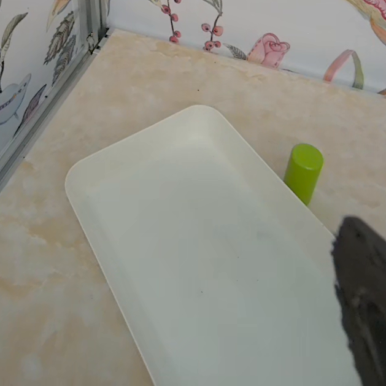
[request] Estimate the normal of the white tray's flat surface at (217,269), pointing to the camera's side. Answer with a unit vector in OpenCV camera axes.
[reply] (0.08, -0.56, -0.82)
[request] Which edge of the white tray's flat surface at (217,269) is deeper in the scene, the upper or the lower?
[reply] upper
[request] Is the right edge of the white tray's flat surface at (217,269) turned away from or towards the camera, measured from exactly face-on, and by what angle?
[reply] 8 deg away
